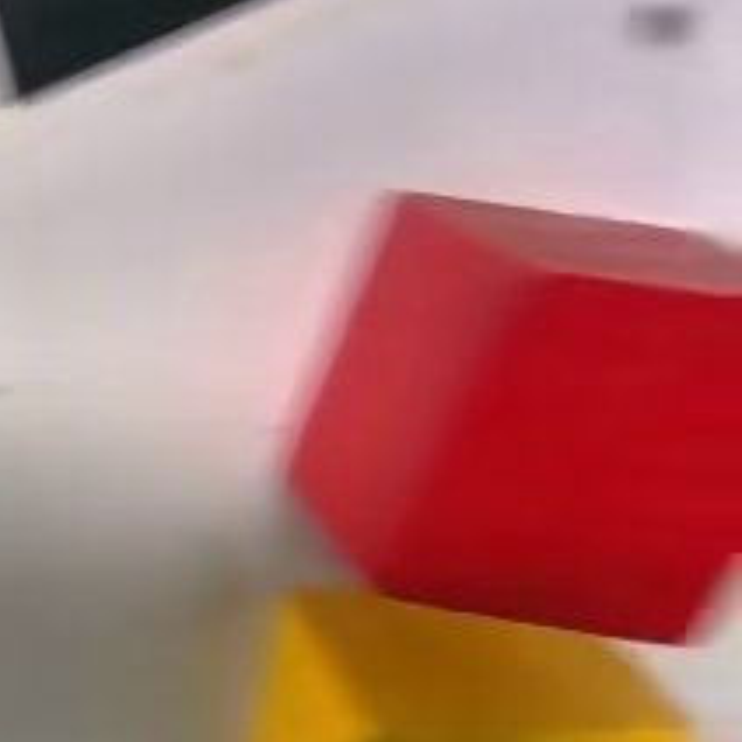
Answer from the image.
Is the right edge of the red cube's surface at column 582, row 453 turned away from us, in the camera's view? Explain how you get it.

Normal (right, down, forward): x=0.26, y=0.37, z=-0.89
Result: Yes

